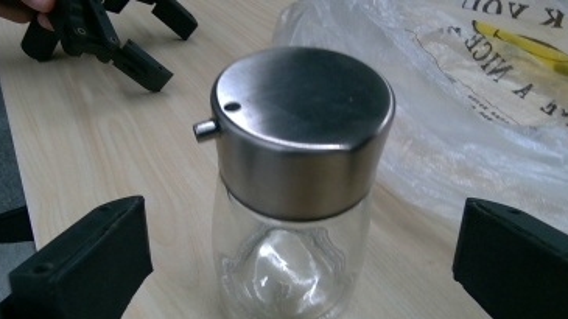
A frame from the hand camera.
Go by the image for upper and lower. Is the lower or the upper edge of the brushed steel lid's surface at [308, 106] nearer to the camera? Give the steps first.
Normal (right, down, forward): (0.04, -0.69, -0.72)
Result: lower
